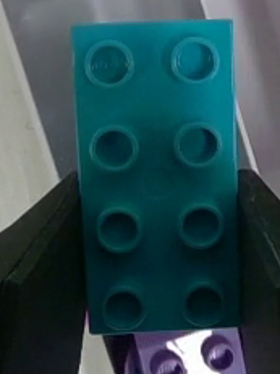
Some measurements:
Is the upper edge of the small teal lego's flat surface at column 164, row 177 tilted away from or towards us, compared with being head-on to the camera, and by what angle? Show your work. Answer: Normal (right, down, forward): (-0.03, 0.22, -0.97)
Result: towards by 12 degrees
